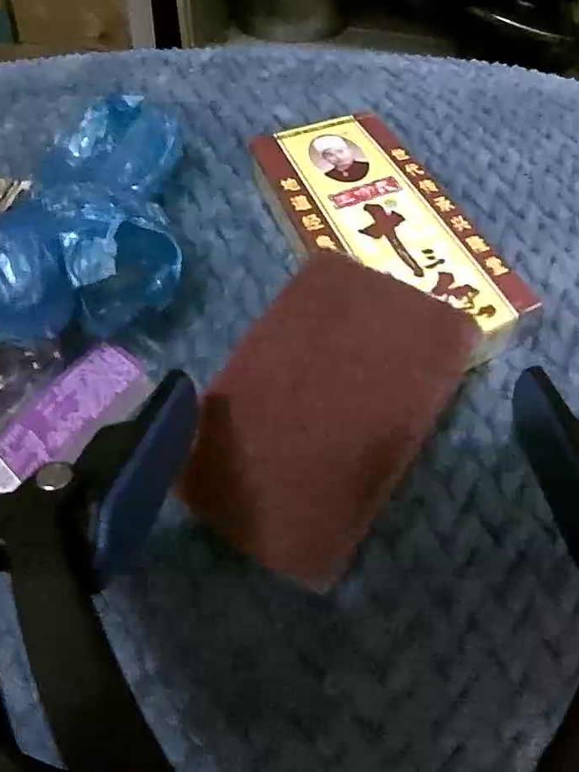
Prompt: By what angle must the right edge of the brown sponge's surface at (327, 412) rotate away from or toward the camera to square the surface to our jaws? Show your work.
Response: Normal (right, down, forward): x=-0.19, y=-0.31, z=-0.93
Line between the fingertips: x=0.99, y=0.02, z=-0.12
Result: Turn it away from the camera by 5°

